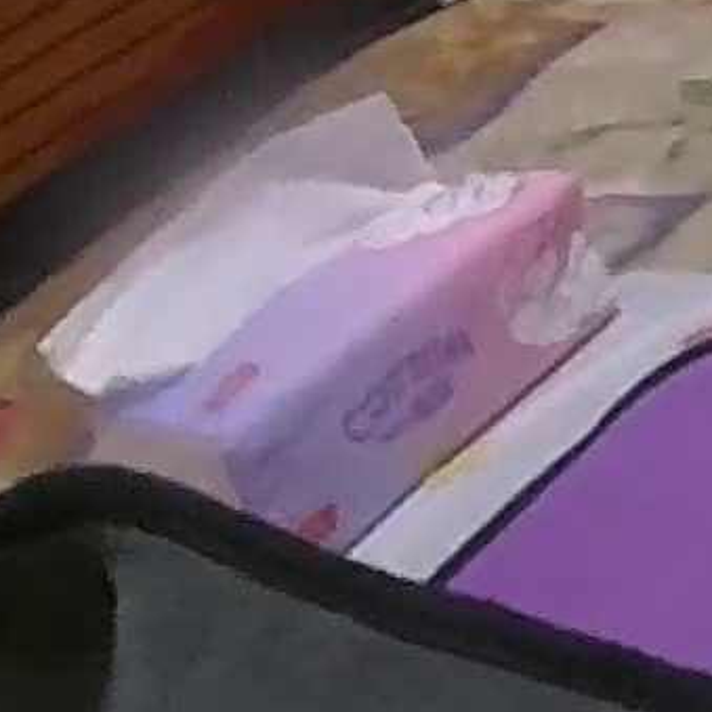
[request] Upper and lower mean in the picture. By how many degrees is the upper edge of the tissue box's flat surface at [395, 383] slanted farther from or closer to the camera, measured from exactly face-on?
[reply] closer by 8 degrees
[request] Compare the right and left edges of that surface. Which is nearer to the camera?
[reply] left
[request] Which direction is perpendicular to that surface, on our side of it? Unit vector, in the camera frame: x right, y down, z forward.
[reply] (0.59, 0.10, -0.80)
